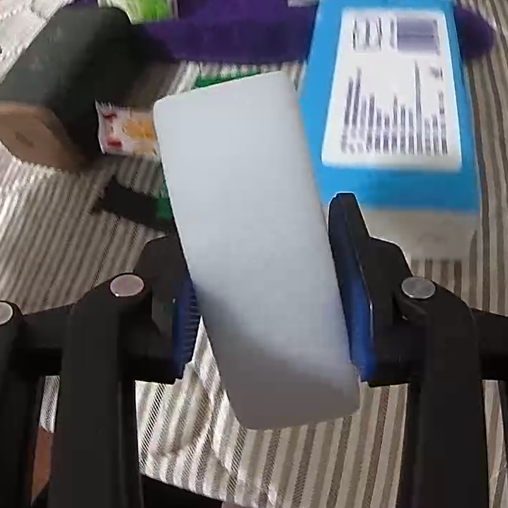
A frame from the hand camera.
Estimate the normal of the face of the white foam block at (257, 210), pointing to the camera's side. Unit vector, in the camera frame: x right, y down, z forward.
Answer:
x=-0.08, y=0.11, z=-0.99
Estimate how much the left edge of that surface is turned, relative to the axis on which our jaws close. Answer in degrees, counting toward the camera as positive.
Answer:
-2
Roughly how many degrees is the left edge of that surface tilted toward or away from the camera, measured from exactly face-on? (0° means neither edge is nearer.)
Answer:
Away from the camera by 4°
